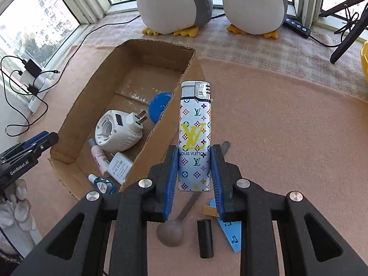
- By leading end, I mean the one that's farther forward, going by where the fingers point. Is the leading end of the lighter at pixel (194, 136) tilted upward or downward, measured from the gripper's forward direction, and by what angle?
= up by 56 deg
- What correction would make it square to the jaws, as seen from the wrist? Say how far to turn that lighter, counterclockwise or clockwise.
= 0 deg
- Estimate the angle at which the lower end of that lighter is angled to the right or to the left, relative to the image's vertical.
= 0 deg
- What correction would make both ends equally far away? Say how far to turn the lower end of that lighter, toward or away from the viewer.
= turn it away from the viewer by 10 deg
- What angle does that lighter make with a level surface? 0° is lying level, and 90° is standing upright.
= 10 deg
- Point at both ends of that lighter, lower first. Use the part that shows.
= (194, 191) and (195, 81)
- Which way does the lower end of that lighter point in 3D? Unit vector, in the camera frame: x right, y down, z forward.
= [-0.02, 0.99, -0.15]
